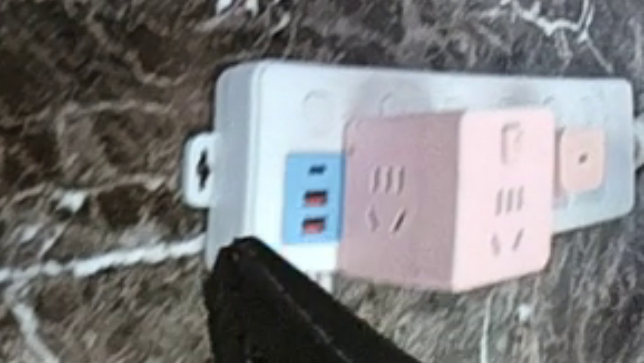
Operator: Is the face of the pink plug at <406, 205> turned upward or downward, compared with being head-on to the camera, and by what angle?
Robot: 4° down
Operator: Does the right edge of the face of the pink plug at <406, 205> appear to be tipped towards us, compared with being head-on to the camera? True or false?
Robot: true
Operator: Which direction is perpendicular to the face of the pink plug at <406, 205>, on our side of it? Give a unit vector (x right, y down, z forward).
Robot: x=-0.76, y=0.02, z=-0.65
